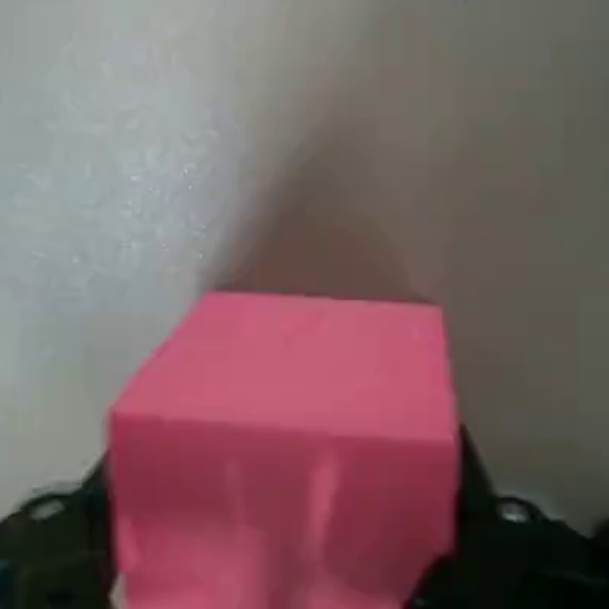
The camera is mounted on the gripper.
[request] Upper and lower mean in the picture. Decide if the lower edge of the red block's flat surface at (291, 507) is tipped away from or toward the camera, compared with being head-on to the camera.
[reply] away from the camera
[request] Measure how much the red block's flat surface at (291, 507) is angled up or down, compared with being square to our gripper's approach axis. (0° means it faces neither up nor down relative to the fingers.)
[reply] 3 degrees down
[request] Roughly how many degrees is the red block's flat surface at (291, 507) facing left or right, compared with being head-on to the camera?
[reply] 10 degrees left
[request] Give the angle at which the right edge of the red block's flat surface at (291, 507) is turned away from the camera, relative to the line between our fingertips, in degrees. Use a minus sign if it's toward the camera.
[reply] -4
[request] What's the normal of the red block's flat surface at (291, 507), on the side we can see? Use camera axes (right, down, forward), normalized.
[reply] x=-0.13, y=0.26, z=-0.96
